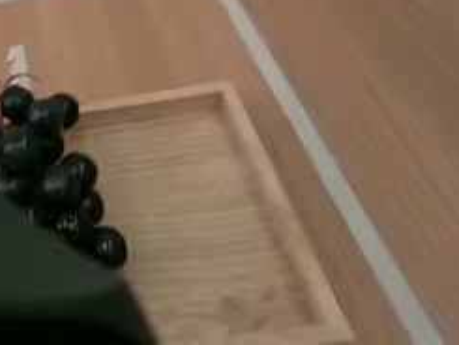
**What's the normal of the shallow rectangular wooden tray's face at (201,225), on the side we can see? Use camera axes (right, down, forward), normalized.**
[0.01, -0.63, -0.77]

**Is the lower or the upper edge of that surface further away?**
upper

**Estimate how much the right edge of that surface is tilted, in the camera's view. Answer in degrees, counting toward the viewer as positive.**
0

